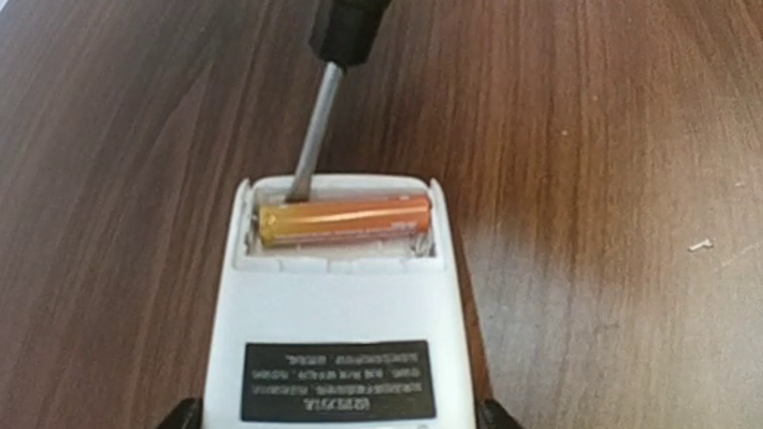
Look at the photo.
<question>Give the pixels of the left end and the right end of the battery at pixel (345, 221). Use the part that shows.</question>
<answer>(258, 227) and (431, 214)</answer>
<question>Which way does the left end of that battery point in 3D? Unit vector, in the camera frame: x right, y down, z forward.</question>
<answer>(-0.99, 0.08, -0.11)</answer>
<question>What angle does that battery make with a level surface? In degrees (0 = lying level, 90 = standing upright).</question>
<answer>23°</answer>
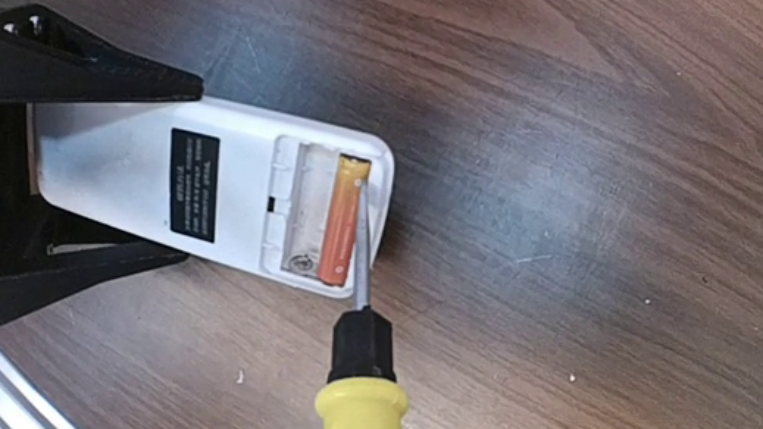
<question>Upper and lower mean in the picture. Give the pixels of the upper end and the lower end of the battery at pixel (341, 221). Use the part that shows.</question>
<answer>(351, 156) and (331, 285)</answer>
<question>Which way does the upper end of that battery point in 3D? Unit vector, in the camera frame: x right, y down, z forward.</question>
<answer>(0.17, -0.90, -0.40)</answer>
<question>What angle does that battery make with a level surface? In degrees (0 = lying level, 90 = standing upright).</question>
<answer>24°</answer>
